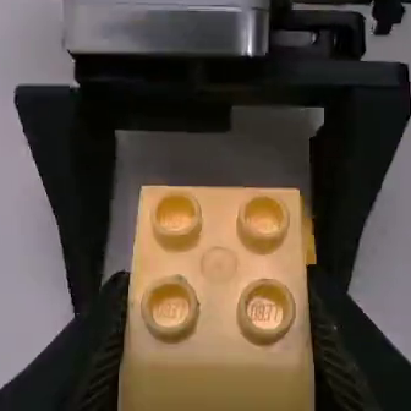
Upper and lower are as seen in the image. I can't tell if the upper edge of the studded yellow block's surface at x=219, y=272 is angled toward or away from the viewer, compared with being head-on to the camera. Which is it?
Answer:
away
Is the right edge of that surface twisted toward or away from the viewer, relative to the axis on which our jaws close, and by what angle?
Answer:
0°
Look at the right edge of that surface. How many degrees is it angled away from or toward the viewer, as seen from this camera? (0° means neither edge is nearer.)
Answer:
0°
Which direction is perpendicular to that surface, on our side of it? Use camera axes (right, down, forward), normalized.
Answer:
(-0.03, -0.37, -0.93)
